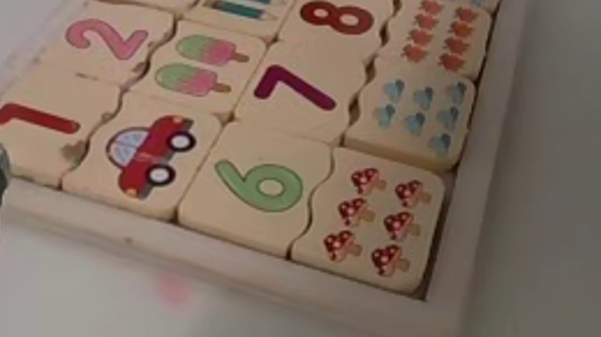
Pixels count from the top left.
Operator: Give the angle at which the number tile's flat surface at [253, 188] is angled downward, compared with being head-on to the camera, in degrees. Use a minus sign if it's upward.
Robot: -44
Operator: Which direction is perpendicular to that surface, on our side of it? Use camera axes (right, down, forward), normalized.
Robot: (0.11, -0.71, -0.70)
